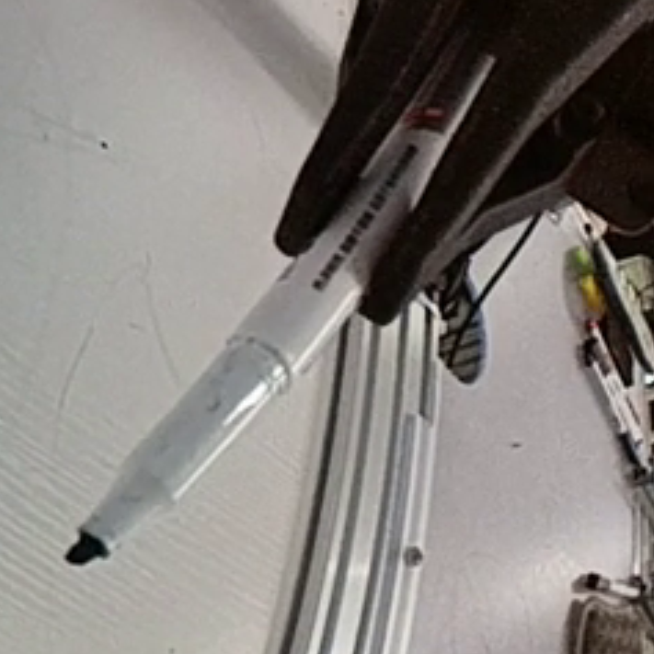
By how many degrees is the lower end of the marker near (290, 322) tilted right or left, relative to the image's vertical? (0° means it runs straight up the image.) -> left by 38 degrees
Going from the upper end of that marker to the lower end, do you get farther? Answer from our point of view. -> no
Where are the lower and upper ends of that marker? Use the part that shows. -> (74, 568) and (476, 51)
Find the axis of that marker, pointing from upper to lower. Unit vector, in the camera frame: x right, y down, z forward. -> x=-0.54, y=0.69, z=-0.48
